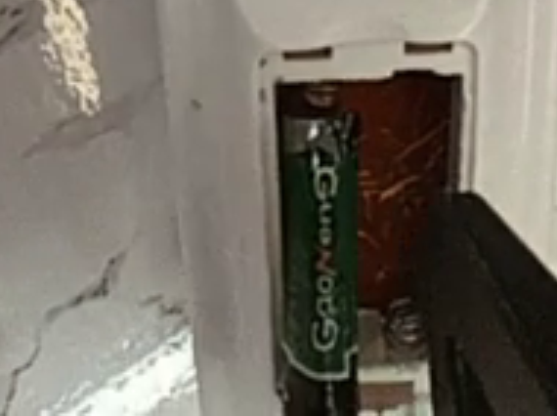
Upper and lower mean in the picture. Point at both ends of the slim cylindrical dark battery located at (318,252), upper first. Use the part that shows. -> (313,89) and (322,415)
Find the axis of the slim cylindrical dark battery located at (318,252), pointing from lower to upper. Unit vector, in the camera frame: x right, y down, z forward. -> (-0.04, -0.93, -0.38)
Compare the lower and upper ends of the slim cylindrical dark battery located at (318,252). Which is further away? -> Lower
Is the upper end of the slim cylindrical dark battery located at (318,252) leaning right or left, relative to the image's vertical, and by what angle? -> 2 degrees left
